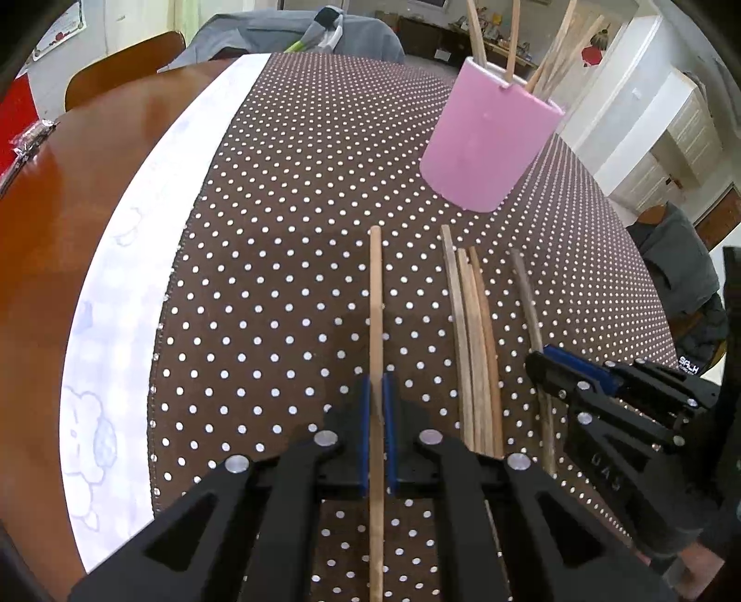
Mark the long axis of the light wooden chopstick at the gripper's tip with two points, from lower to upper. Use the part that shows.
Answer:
(376, 601) and (375, 225)
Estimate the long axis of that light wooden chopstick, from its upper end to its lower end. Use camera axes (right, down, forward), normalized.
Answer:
(0.00, 0.88, -0.47)
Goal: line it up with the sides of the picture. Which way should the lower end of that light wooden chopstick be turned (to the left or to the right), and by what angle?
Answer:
0 degrees
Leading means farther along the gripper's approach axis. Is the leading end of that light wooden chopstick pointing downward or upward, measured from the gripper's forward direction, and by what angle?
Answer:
up by 49 degrees
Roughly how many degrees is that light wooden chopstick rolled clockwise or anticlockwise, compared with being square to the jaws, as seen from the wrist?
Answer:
0 degrees
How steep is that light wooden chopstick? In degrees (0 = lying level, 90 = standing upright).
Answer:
0 degrees
